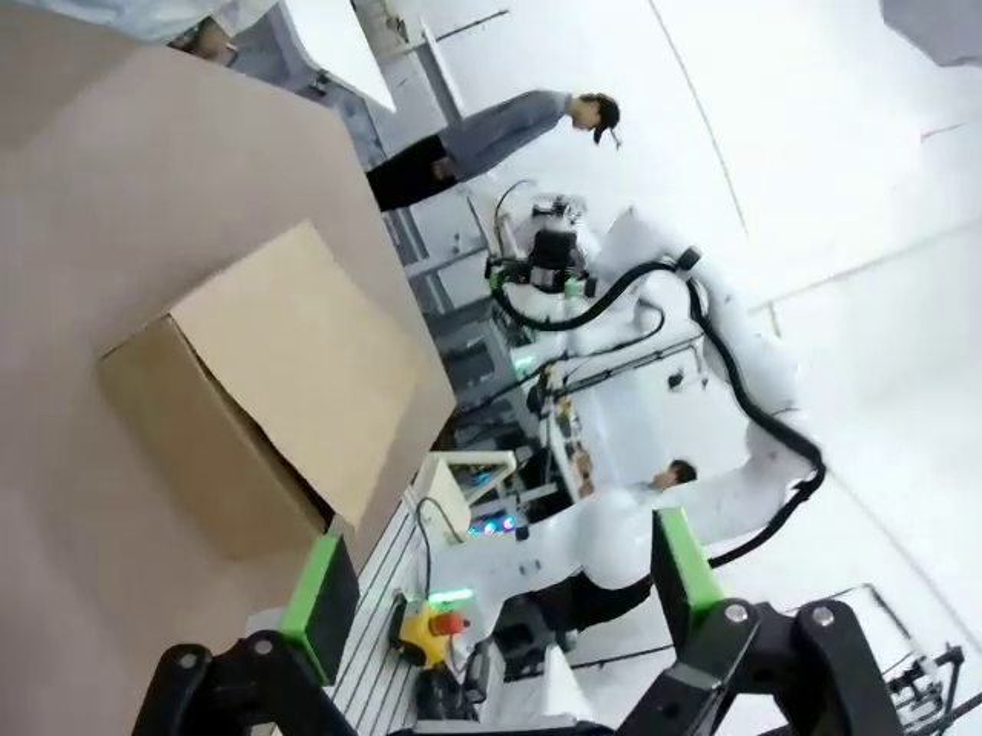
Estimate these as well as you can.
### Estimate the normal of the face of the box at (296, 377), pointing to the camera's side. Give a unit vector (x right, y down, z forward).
[0.88, -0.41, -0.24]

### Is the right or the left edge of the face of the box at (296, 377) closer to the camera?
the left edge

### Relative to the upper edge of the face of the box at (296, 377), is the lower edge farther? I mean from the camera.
no

